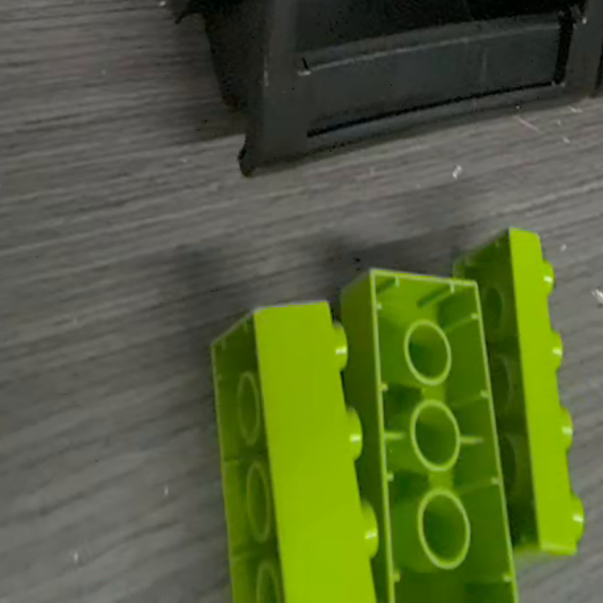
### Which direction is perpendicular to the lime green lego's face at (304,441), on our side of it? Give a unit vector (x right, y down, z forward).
[0.38, -0.24, -0.89]

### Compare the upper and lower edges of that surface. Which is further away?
upper

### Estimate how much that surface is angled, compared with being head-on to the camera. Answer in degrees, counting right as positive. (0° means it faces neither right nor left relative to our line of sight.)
23

